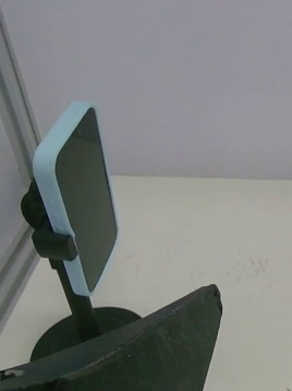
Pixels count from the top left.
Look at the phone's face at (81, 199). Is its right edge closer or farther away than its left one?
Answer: farther away
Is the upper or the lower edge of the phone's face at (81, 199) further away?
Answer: lower
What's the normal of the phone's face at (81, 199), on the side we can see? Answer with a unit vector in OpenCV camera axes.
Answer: x=0.96, y=0.15, z=-0.23
